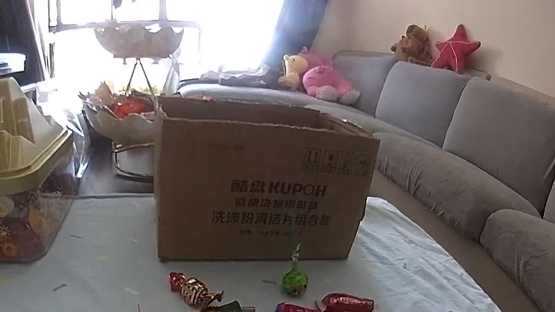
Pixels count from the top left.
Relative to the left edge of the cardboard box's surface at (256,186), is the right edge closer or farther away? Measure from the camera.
Farther away.

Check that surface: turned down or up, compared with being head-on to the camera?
Down.

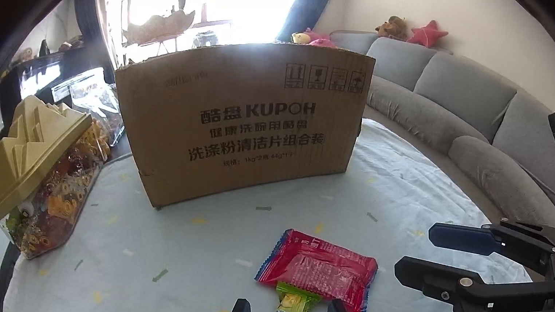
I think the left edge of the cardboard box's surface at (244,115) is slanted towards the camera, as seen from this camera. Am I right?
Yes.

